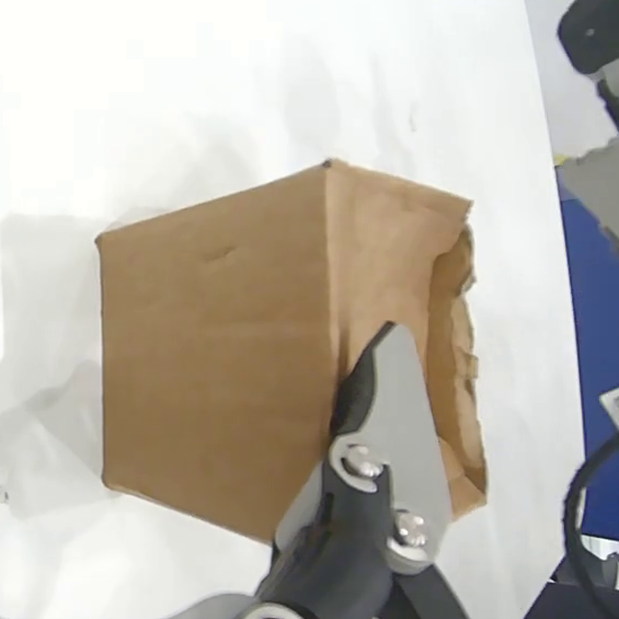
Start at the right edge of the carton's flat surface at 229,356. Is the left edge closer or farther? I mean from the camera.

farther

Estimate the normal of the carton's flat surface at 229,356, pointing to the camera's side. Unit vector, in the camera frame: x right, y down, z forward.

x=-0.53, y=0.02, z=-0.85

